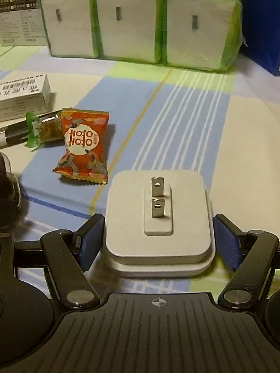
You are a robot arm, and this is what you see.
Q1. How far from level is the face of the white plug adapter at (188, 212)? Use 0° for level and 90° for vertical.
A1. 2°.

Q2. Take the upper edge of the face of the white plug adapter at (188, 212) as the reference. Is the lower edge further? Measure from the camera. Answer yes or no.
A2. No.

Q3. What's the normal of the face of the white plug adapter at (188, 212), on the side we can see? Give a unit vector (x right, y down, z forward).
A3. x=-0.06, y=-0.58, z=-0.82

